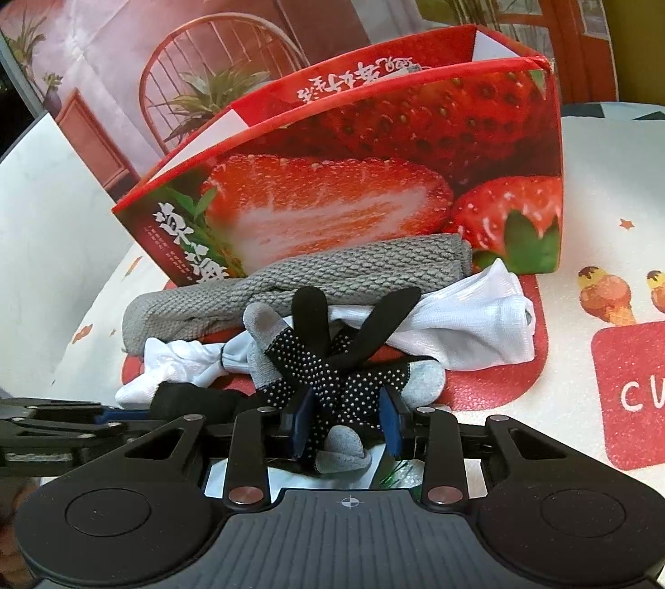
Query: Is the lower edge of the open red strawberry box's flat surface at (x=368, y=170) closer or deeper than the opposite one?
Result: deeper
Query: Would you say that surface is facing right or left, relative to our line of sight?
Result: left
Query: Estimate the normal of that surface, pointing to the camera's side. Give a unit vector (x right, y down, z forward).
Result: (-0.24, 0.76, -0.61)
